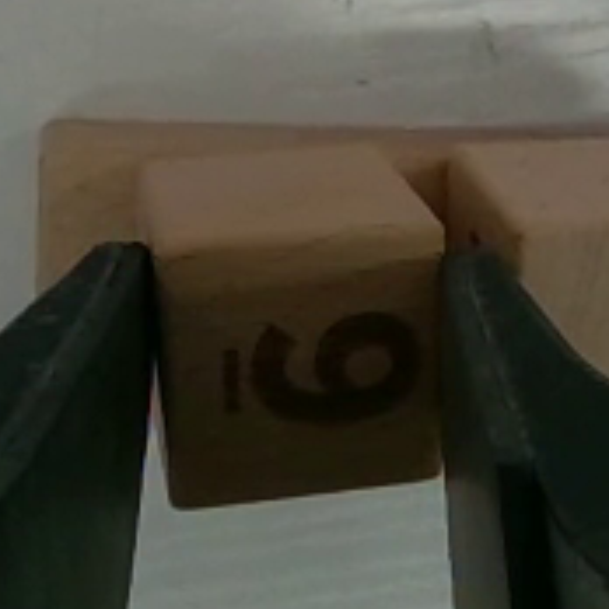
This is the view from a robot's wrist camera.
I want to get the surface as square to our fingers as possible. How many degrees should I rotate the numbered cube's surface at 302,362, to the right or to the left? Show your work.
Normal (right, down, forward): x=0.19, y=0.38, z=-0.91
Fingers: x=0.02, y=-0.83, z=0.56
Result: turn it 14° left
